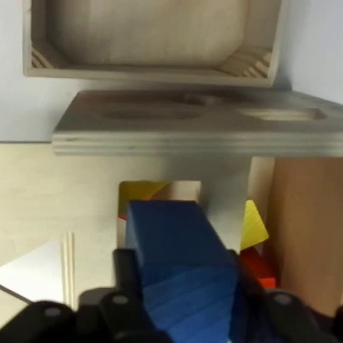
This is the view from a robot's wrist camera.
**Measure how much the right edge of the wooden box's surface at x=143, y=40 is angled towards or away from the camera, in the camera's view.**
away from the camera by 3°

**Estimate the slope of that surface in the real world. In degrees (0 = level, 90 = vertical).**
2°

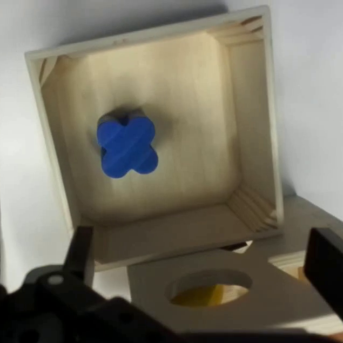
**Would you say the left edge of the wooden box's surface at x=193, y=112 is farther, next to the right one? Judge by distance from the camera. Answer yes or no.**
no

